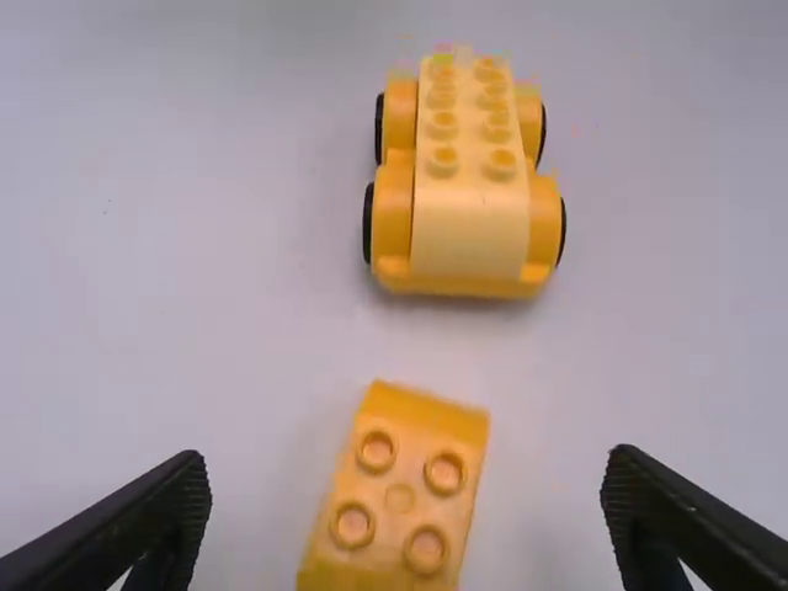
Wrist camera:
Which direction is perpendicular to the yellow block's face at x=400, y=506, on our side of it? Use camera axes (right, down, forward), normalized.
[-0.01, -0.52, -0.86]
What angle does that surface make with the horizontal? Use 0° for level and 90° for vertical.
2°
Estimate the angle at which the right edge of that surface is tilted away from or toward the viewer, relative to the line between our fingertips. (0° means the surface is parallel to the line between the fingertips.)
away from the viewer by 1°
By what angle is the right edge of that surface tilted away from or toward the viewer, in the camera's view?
0°
